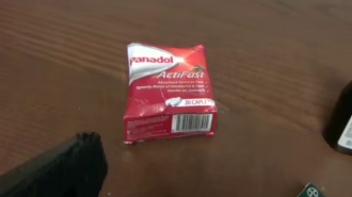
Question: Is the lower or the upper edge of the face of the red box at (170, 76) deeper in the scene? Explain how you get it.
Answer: Normal (right, down, forward): x=0.08, y=-0.68, z=-0.73
Result: the upper edge

